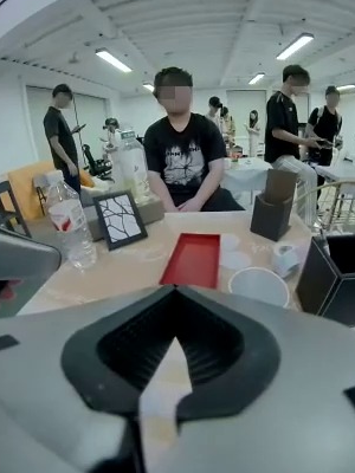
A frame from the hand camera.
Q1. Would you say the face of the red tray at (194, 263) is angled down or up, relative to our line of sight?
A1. Up

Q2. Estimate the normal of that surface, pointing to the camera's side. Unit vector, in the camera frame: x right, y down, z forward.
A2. x=-0.11, y=-0.82, z=-0.56

